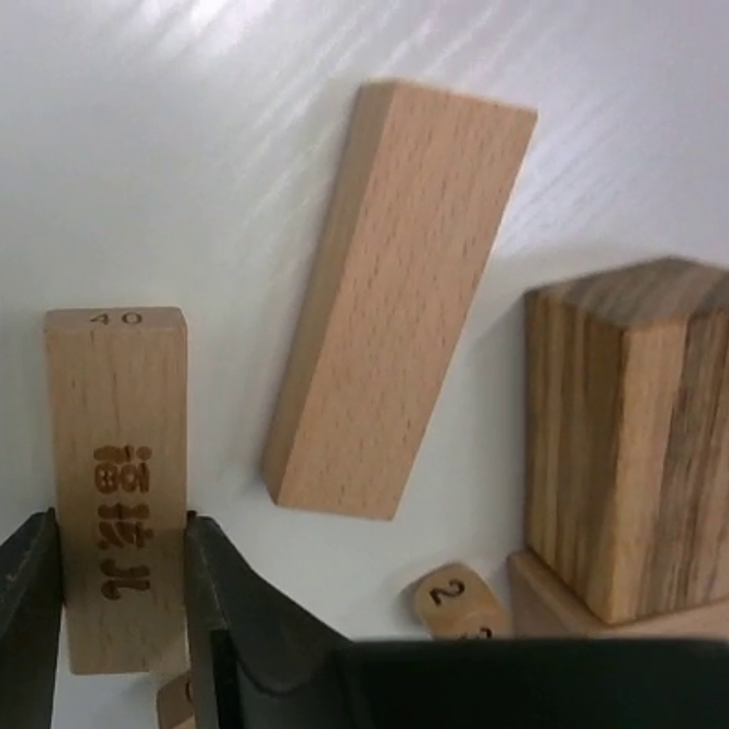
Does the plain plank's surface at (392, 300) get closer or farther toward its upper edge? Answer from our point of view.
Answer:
Closer
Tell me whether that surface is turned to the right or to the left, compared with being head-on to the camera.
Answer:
Right
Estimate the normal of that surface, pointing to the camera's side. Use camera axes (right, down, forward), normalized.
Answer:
[0.30, 0.29, -0.91]
